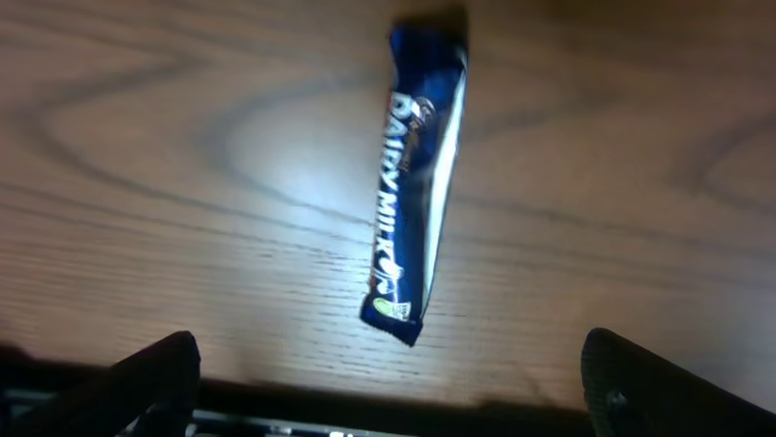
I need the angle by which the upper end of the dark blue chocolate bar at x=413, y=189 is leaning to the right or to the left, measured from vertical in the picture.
8° right
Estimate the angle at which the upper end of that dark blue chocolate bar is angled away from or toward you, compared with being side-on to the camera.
19° toward
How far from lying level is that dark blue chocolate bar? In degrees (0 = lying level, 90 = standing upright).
2°
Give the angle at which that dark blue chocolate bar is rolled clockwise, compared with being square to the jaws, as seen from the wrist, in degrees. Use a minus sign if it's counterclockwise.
6
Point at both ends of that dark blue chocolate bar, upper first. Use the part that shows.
x=435, y=27 and x=392, y=342
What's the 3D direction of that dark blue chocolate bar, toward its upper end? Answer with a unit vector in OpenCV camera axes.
x=0.11, y=-0.93, z=-0.36
